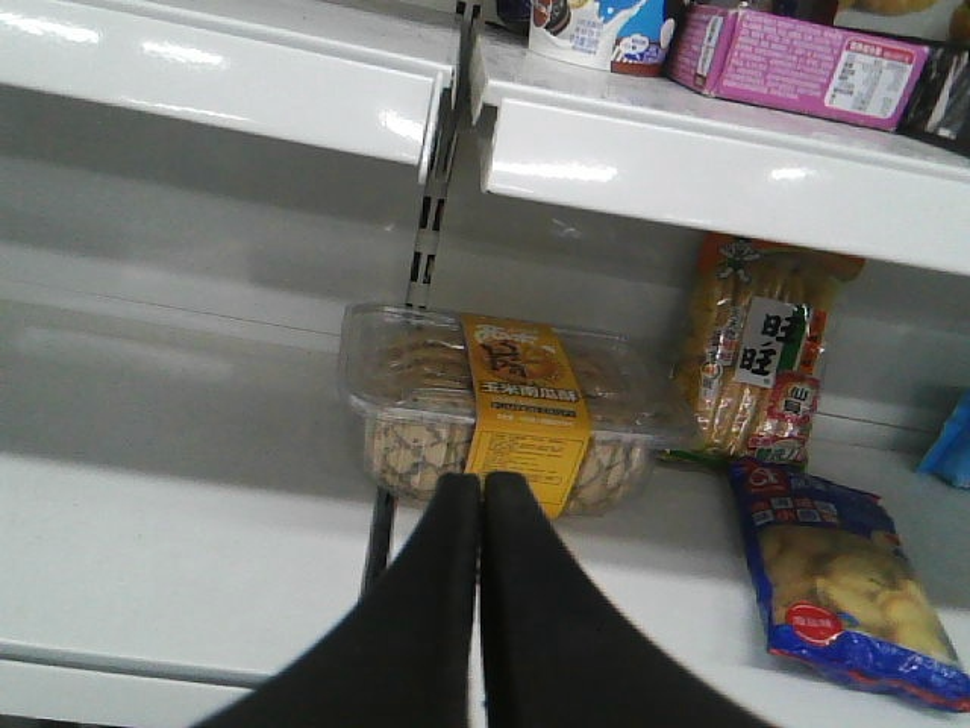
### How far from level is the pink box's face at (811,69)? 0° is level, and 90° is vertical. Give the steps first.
Normal (right, down, forward): x=0.03, y=0.45, z=-0.89
Up: x=0.19, y=-0.87, z=-0.46
Result: 89°

